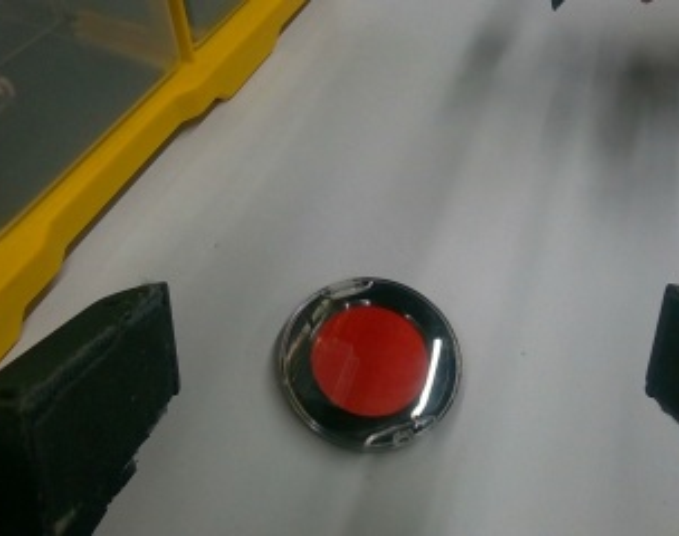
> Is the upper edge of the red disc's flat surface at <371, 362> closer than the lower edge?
No.
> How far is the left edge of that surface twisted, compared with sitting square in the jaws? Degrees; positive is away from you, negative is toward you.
-7
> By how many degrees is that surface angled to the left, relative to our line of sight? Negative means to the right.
-7
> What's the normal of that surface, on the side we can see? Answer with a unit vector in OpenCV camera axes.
[0.06, -0.54, -0.84]
